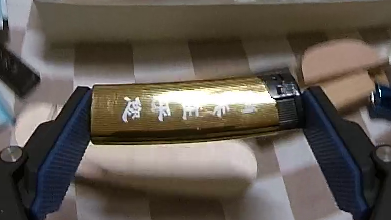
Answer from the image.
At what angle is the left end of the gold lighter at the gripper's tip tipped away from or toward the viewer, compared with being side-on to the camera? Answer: 4 degrees toward
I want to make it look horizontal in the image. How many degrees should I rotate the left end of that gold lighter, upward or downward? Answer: turn it 3 degrees up
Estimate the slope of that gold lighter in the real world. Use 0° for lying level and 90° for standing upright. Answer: 7 degrees
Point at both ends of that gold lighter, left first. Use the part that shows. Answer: (88, 114) and (302, 101)
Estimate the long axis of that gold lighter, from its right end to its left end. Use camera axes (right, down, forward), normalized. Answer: x=-1.00, y=0.06, z=-0.06
